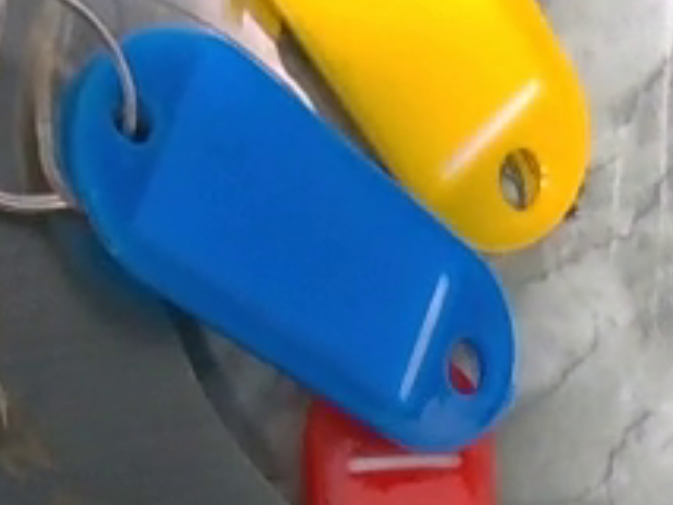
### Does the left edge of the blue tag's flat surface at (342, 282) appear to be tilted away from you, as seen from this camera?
No

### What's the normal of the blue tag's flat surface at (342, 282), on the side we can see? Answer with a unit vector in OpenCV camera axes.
x=0.61, y=-0.11, z=-0.78

